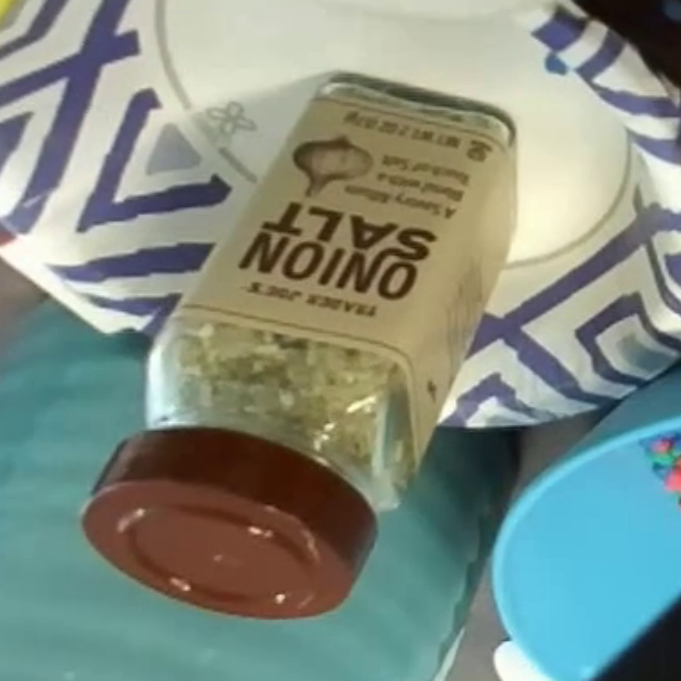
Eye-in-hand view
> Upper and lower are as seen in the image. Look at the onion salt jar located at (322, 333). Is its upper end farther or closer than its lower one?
Farther.
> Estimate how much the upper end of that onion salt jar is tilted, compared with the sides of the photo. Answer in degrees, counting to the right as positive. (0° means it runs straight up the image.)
25
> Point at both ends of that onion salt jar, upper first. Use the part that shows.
(441, 83) and (192, 606)
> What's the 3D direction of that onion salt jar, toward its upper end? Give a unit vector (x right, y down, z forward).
x=0.32, y=-0.79, z=0.52
